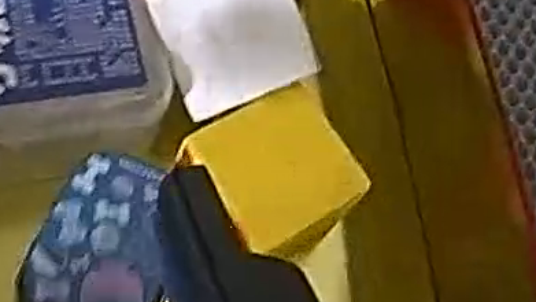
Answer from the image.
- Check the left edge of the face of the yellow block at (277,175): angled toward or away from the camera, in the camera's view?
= toward
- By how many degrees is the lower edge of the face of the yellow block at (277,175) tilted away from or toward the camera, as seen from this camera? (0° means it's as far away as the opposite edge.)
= toward by 19 deg
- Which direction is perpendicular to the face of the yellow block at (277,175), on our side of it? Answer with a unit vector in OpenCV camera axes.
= [0.19, -0.34, -0.92]
